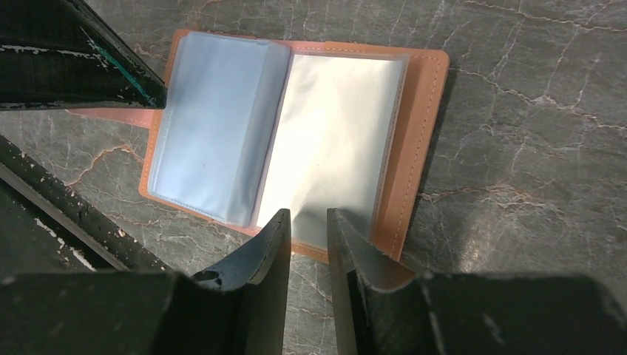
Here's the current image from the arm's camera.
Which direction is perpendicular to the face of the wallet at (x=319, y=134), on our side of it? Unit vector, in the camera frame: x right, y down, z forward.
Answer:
x=-0.29, y=-0.02, z=-0.96
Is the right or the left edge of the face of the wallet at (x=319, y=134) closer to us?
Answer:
Right.
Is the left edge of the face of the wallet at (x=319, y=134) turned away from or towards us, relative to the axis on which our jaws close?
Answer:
Away.
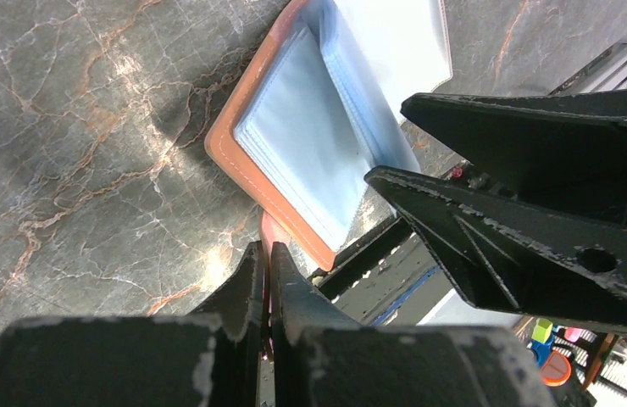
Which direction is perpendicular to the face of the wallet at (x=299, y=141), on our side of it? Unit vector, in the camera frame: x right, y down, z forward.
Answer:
x=0.72, y=0.11, z=-0.69
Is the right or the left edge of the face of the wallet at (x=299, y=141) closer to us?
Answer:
Left.
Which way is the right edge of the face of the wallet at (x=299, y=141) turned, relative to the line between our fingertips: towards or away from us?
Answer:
Away.
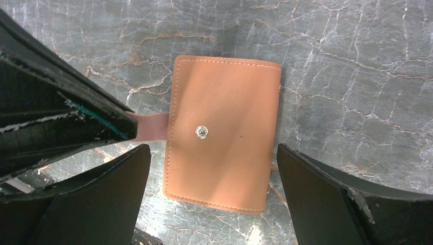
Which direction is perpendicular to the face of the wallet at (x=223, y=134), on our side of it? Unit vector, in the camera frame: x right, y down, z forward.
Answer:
x=-0.17, y=0.04, z=-0.98
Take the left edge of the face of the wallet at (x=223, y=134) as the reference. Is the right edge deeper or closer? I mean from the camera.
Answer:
Closer.
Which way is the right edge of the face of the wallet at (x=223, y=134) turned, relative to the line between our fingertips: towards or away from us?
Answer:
Towards.
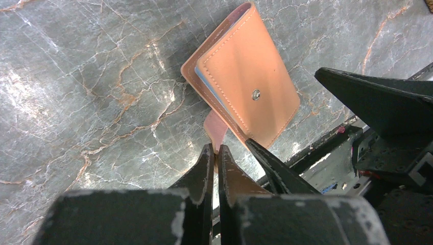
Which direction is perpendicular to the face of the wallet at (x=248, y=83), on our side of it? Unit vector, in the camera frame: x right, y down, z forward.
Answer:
x=0.55, y=0.20, z=-0.81
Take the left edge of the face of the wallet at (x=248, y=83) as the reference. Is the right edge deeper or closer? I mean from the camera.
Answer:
Deeper.
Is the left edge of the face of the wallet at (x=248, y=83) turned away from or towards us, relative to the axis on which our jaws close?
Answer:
Towards.
